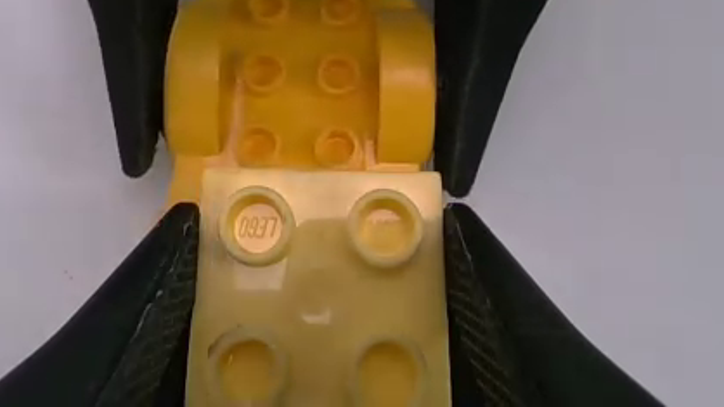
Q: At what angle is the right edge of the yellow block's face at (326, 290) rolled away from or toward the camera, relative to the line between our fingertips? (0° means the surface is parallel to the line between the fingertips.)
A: 2 degrees away
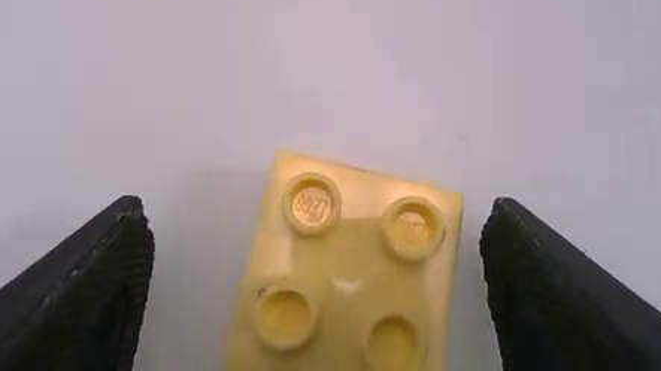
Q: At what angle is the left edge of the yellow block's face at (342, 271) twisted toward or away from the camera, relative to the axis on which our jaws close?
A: 0 degrees
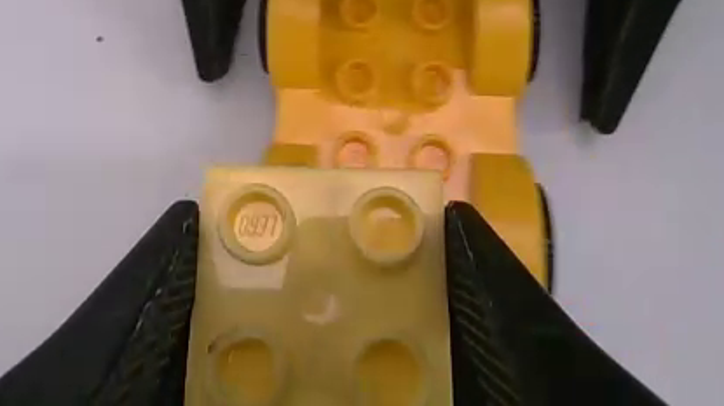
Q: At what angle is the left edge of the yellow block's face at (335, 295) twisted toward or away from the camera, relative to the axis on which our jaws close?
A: 0 degrees
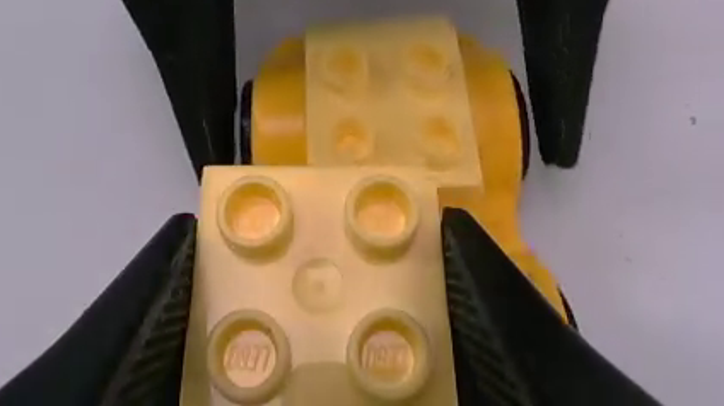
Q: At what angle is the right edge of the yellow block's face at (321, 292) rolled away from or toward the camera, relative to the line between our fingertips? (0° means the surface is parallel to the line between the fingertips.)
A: 0 degrees
